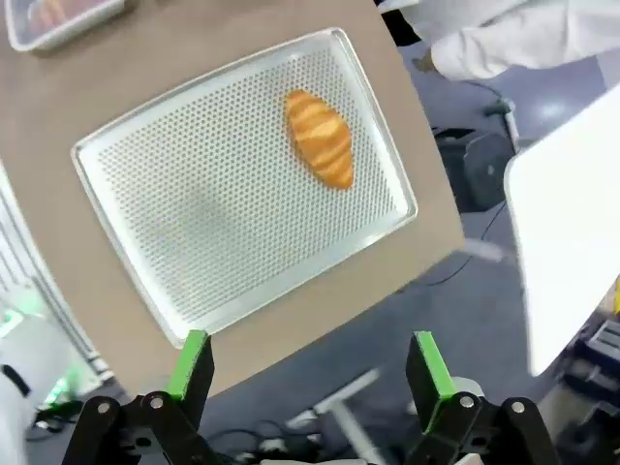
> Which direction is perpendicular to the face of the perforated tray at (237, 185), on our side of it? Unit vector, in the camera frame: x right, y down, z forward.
x=0.31, y=0.13, z=-0.94
